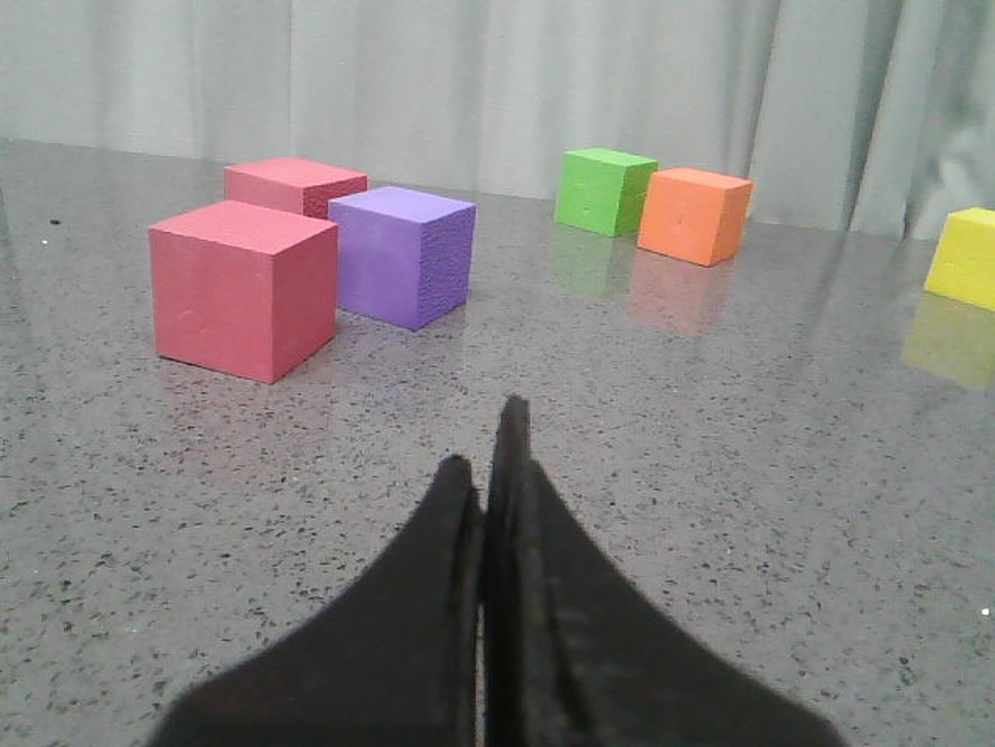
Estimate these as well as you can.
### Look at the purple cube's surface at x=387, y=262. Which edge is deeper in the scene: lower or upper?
The lower edge.

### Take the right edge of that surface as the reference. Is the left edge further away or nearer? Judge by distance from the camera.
Further away.

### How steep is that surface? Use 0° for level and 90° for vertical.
89 deg.

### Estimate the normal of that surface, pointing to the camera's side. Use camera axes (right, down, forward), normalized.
x=-0.43, y=0.36, z=-0.83

